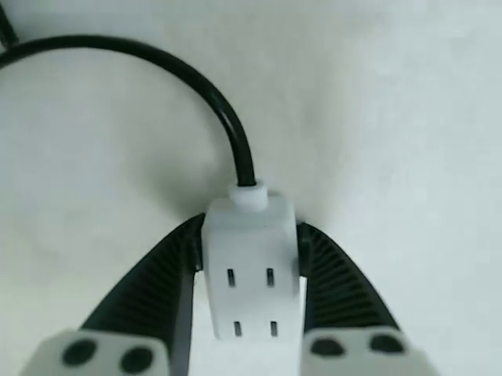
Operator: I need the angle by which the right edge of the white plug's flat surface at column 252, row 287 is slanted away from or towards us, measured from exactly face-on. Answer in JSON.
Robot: {"direction": "towards", "degrees": 3}
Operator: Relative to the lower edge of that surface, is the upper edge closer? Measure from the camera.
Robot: Yes.
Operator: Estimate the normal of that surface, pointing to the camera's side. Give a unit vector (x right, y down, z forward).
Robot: [-0.05, 0.41, -0.91]
